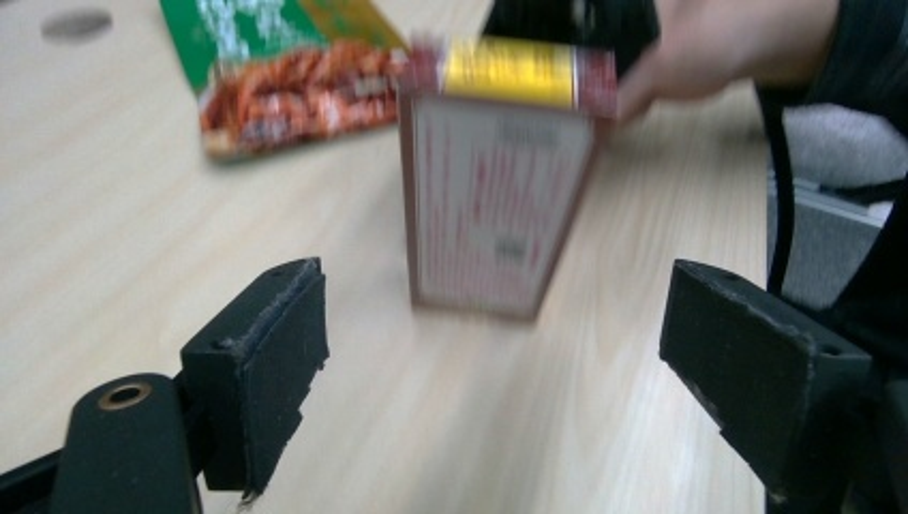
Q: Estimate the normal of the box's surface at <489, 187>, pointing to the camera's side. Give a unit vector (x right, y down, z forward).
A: [-0.12, 0.77, -0.63]
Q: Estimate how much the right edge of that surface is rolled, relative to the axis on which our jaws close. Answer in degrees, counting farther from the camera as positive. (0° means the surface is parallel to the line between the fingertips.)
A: -7
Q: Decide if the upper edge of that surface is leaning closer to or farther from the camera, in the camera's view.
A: Closer
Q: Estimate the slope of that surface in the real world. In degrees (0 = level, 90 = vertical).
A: 89°
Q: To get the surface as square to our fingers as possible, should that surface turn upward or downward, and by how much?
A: Turn it up by 33°
